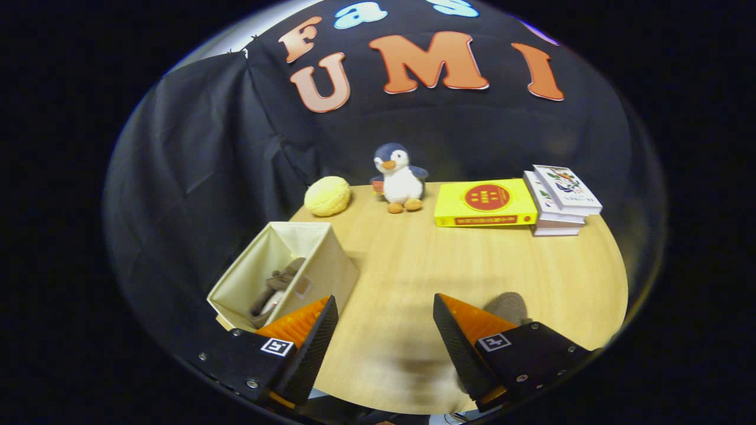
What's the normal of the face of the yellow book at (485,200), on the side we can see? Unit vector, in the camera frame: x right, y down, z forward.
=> x=-0.38, y=-0.75, z=-0.54
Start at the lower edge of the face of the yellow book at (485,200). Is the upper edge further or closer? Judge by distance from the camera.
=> Further
